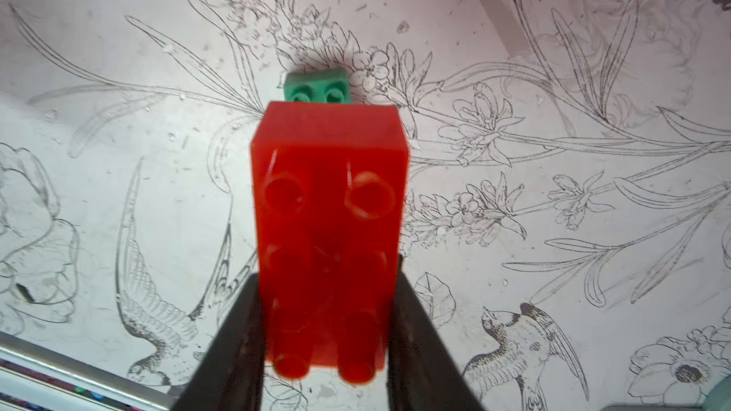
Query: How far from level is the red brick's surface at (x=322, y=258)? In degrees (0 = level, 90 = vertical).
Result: 3°.
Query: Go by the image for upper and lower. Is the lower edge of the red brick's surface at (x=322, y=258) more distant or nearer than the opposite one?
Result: More distant.
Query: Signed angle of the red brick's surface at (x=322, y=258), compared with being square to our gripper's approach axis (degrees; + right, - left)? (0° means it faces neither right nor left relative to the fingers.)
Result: -1
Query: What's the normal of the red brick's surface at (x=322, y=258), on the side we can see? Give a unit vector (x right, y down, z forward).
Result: x=0.07, y=0.56, z=-0.82
